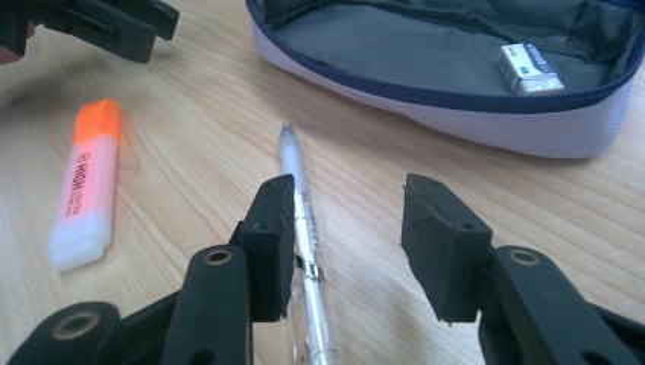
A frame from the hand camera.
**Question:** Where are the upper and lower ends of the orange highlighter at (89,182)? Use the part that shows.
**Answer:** (102,97) and (76,269)

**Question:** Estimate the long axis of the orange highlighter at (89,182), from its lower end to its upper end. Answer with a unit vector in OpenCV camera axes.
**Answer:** [-0.33, -0.72, 0.62]

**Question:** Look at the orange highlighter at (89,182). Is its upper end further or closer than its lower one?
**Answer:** further

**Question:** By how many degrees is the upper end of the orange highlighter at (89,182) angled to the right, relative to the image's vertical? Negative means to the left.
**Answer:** 9

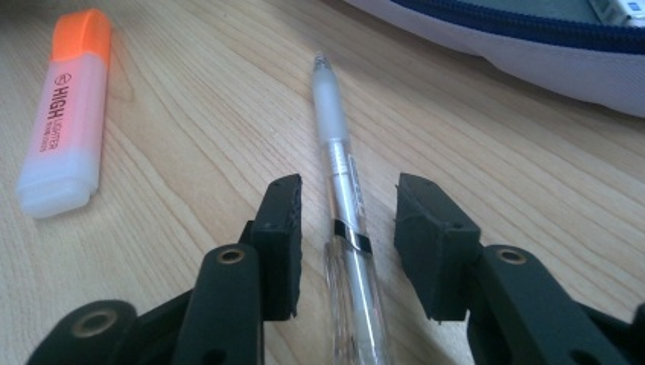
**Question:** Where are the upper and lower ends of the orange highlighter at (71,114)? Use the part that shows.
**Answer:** (89,7) and (54,217)

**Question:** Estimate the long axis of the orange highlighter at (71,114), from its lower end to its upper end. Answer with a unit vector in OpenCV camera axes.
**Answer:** [-0.28, -0.81, 0.52]

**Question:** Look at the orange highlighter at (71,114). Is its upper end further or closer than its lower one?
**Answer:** further

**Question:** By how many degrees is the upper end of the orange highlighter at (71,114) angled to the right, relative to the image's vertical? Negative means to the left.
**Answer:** 10

